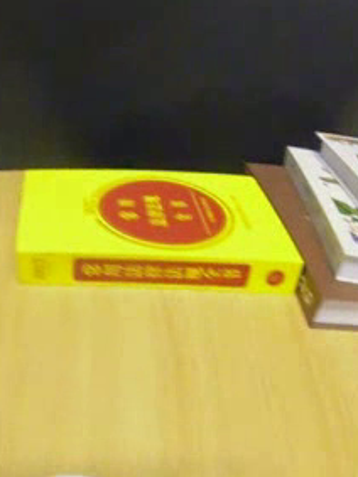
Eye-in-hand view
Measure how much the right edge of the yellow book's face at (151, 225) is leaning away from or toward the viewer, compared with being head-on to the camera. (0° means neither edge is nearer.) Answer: 7° away
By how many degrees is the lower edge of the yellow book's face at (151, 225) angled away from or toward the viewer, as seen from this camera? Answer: 56° toward
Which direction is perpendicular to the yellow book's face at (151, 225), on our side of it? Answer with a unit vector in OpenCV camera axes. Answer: (0.10, -0.81, -0.57)
